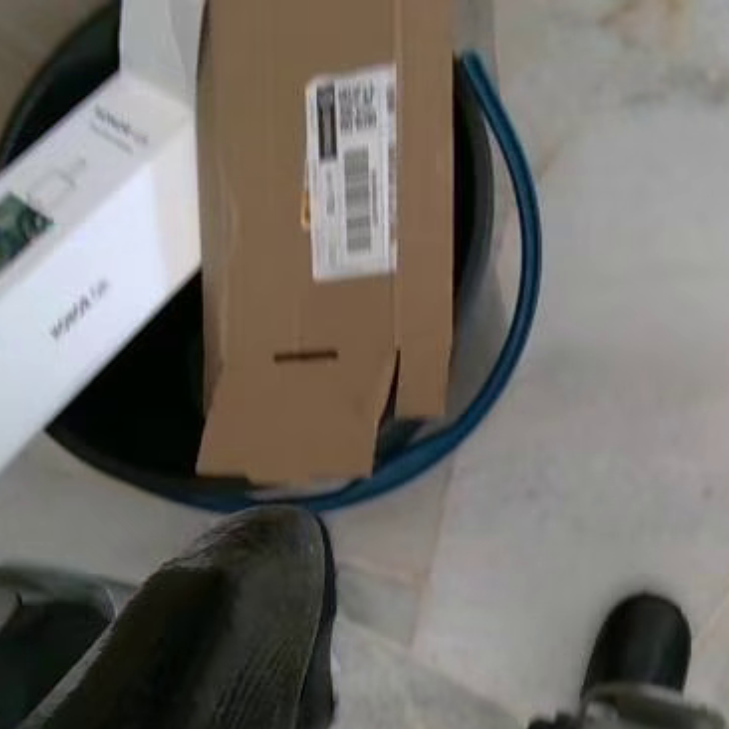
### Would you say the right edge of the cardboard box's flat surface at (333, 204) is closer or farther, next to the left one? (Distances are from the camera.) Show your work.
Normal (right, down, forward): [-0.34, -0.10, -0.93]
Result: Closer

